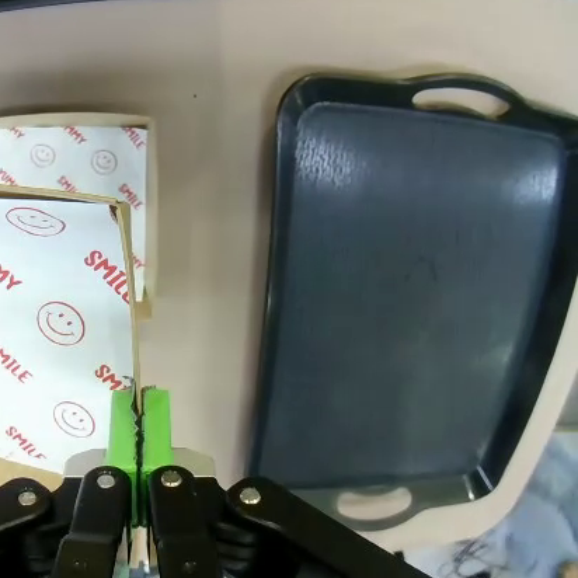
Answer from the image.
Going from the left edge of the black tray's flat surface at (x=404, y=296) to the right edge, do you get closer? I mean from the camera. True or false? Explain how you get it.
Normal (right, down, forward): [0.19, 0.40, -0.90]
Result: false
